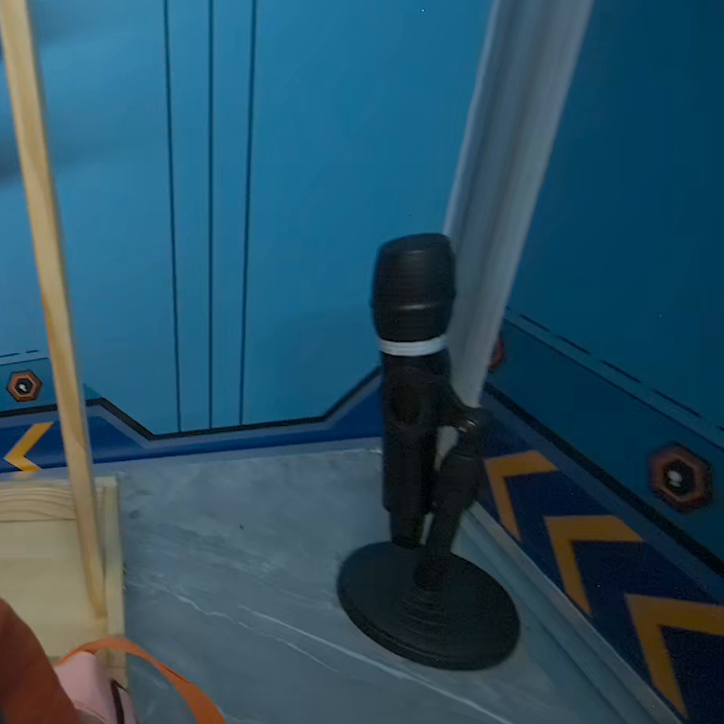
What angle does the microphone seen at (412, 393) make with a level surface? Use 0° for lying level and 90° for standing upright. 82°.
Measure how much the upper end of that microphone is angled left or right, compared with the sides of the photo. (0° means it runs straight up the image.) 2° right.
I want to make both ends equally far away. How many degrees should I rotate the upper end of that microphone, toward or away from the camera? Turn it 29° away from the camera.
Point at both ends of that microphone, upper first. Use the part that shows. (418, 234) and (406, 547)
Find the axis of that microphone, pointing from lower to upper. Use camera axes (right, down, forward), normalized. (-0.03, -0.91, -0.42)
